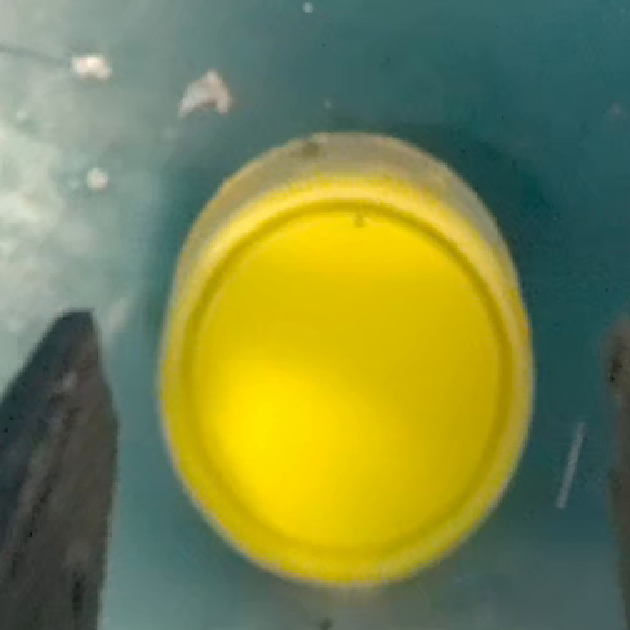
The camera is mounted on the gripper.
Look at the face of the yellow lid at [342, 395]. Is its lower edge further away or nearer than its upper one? Further away.
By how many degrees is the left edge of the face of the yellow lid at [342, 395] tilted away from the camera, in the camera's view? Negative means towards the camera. 1
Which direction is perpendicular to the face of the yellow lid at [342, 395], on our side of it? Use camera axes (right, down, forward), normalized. (-0.03, 0.38, -0.92)
